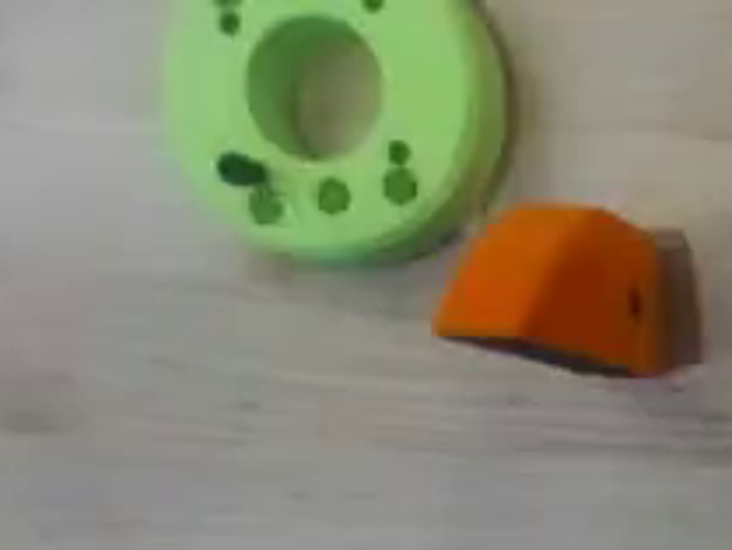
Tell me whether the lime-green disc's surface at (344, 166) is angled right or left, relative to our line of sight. Left
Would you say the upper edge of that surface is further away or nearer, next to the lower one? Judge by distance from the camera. Further away
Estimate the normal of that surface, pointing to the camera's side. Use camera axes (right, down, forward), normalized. (-0.51, -0.13, -0.85)
